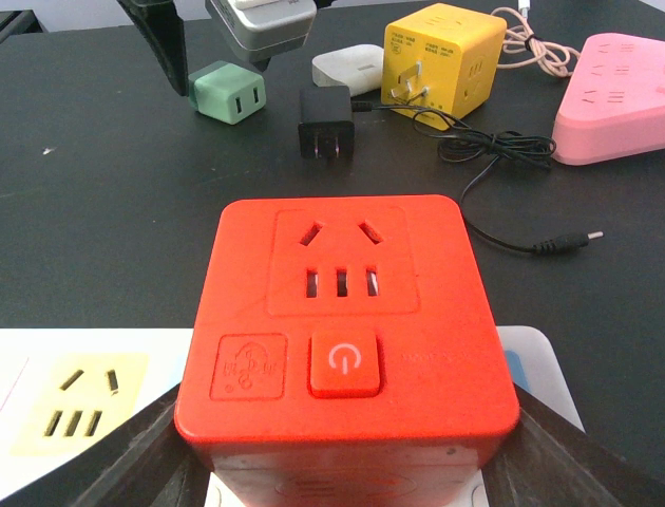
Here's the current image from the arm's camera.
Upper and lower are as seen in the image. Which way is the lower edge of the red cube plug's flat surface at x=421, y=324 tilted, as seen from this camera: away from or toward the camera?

Toward the camera

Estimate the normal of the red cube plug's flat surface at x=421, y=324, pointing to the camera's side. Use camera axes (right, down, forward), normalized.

[-0.03, -0.67, -0.75]

